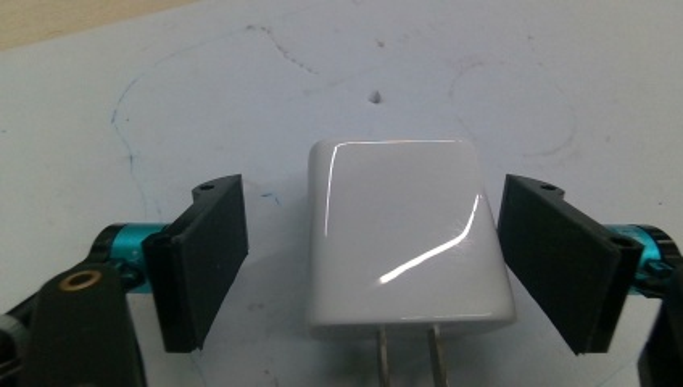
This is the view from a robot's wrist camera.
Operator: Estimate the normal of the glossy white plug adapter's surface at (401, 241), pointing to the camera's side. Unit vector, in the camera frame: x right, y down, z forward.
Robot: (0.00, -0.49, -0.87)
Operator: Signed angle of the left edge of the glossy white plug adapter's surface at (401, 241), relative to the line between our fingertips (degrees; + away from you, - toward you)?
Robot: 0
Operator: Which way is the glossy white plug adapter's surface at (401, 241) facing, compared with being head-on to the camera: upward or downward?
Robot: Upward.
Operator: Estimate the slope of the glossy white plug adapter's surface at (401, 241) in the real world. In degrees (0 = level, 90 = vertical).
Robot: 1 degree.
